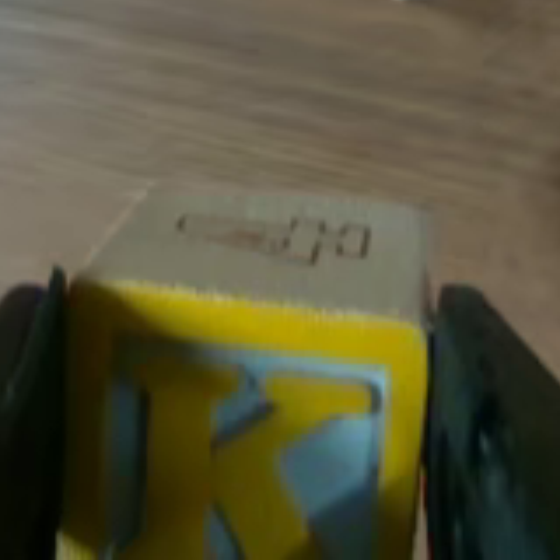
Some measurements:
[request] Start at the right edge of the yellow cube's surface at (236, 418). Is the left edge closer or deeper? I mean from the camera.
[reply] Deeper.
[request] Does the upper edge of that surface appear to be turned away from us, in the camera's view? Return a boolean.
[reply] False
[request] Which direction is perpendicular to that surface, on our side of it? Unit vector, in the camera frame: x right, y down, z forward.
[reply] x=-0.09, y=0.32, z=-0.94
